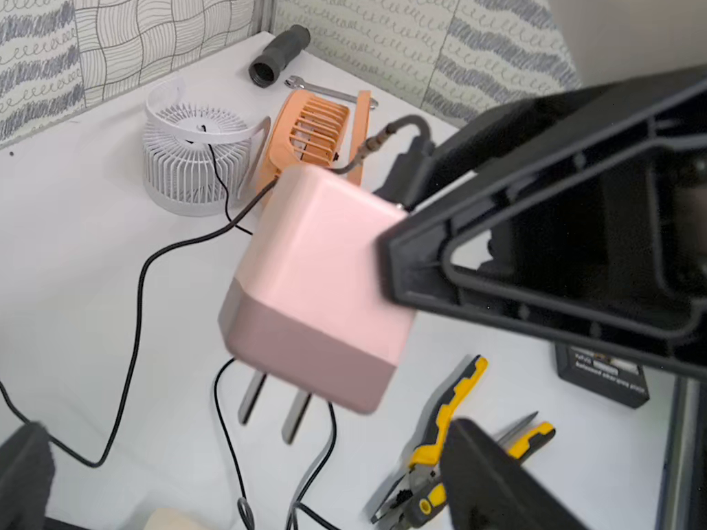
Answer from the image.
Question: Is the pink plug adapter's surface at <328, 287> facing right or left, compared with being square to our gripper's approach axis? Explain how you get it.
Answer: Normal (right, down, forward): [0.35, 0.17, -0.92]
Fingers: [-0.19, -0.59, 0.79]
Result: right

